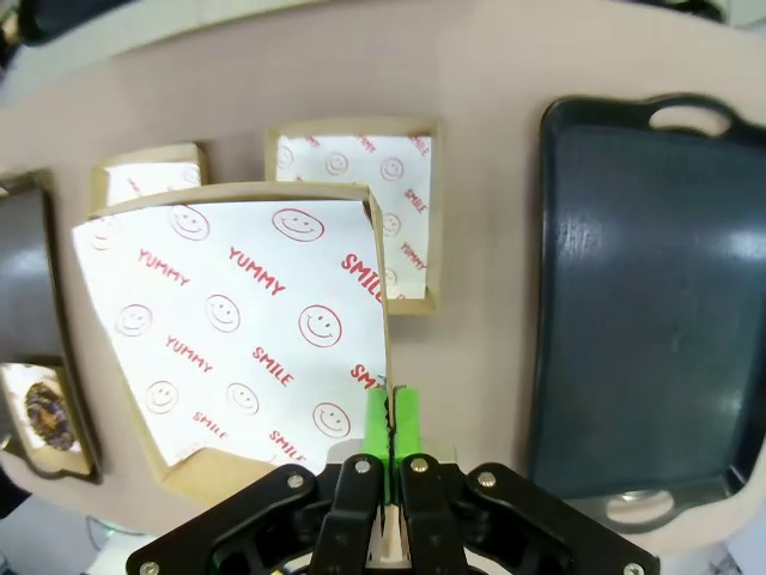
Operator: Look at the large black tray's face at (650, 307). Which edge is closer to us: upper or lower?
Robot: The upper edge
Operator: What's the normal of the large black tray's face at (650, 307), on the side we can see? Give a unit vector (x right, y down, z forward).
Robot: x=-0.11, y=0.22, z=-0.97
